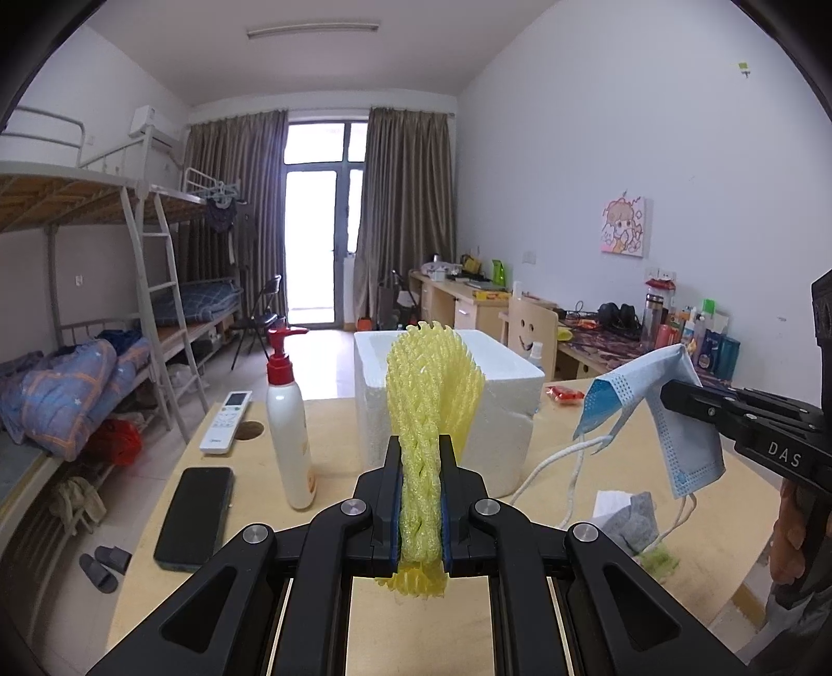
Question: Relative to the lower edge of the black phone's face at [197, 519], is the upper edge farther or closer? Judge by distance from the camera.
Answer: Farther

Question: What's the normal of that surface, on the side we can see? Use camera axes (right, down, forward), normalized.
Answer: x=0.04, y=-0.95, z=-0.29

